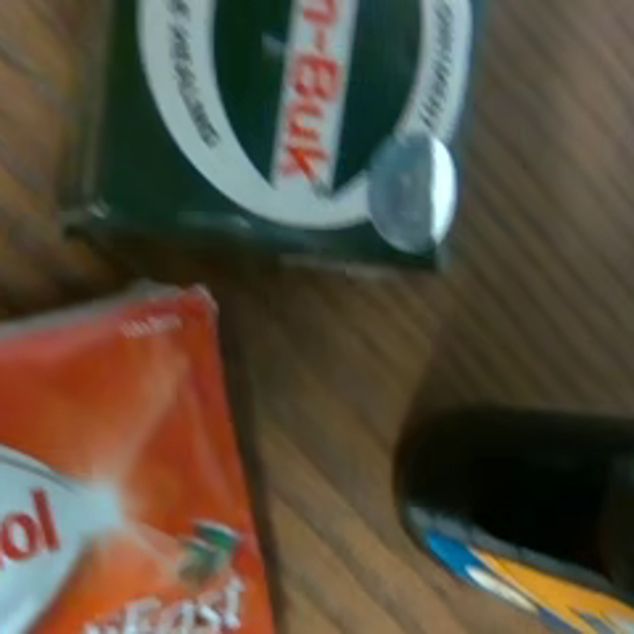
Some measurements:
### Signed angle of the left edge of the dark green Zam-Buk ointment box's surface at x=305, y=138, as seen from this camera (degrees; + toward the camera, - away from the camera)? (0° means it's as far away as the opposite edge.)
29

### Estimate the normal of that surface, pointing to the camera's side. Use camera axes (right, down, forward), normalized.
x=0.50, y=0.04, z=-0.87

